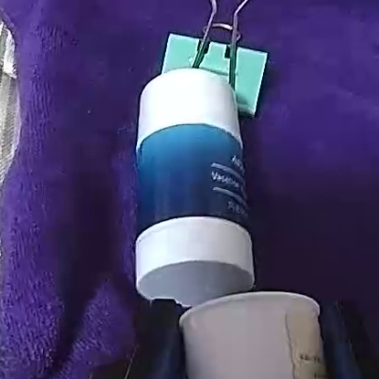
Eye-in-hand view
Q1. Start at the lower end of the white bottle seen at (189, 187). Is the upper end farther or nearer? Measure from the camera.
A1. Farther

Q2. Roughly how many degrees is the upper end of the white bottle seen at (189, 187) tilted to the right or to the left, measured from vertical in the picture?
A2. 3° left

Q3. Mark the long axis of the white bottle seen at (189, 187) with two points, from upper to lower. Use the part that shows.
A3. (184, 68) and (195, 306)

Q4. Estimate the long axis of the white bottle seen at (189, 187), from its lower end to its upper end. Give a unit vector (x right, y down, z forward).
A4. x=-0.04, y=-0.86, z=0.52

